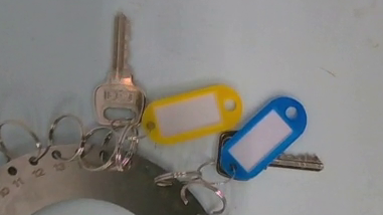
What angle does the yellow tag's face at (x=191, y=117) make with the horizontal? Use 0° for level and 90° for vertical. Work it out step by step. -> Normal (right, down, forward): [-0.11, -0.01, -0.99]
Up: [-0.13, -0.06, -0.99]
Result: 3 degrees.
